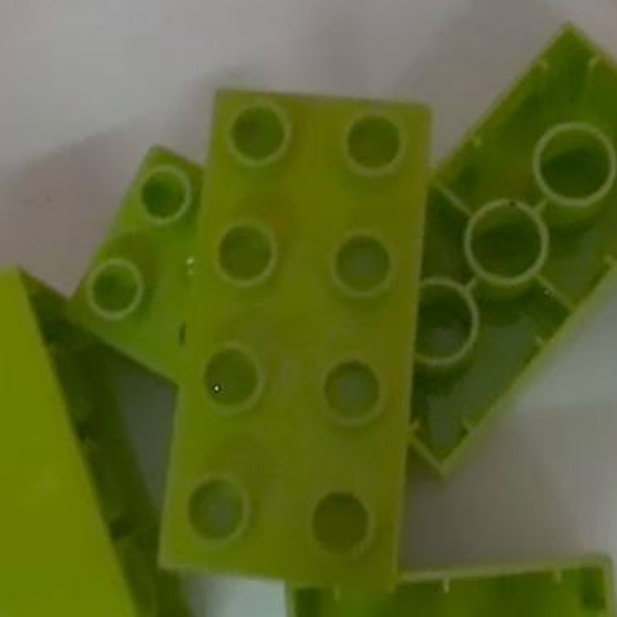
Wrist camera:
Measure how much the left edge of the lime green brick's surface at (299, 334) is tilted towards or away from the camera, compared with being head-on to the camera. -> 4 degrees away.
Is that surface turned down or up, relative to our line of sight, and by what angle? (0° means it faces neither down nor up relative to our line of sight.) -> 12 degrees up.
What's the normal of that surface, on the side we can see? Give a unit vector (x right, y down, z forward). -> x=-0.06, y=-0.22, z=-0.97
